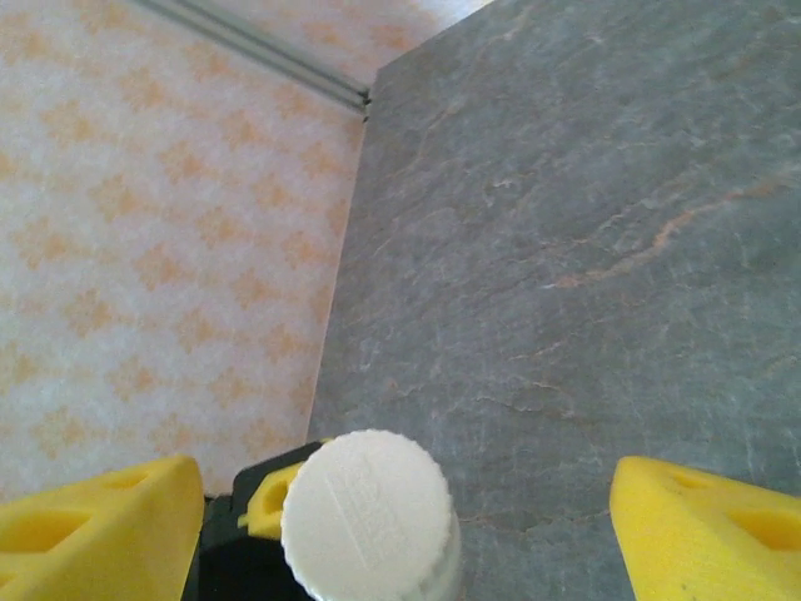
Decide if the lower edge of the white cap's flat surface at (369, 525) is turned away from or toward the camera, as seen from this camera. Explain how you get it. Normal (right, down, forward): (-0.10, -0.63, -0.77)
Result: toward
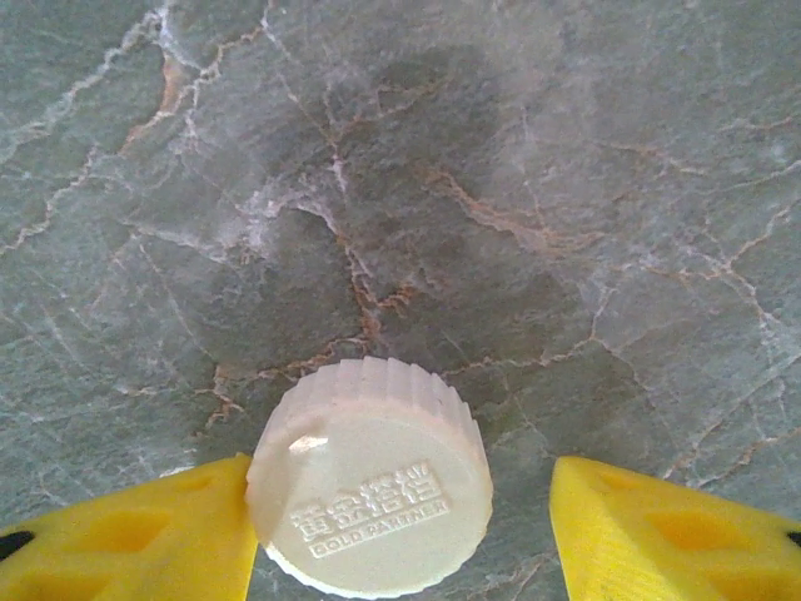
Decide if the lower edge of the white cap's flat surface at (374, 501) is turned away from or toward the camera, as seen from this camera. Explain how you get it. Normal (right, down, forward): (0.00, 0.32, -0.95)
Result: away
